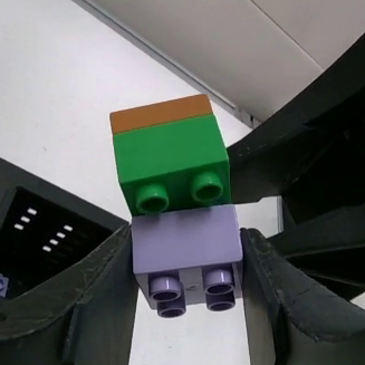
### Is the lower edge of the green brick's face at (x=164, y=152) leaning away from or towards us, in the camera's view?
towards

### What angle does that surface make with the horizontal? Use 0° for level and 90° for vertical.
44°

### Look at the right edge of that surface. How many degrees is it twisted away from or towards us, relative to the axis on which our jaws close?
4° towards

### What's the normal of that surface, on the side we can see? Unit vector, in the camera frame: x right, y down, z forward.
x=-0.13, y=-0.56, z=-0.82

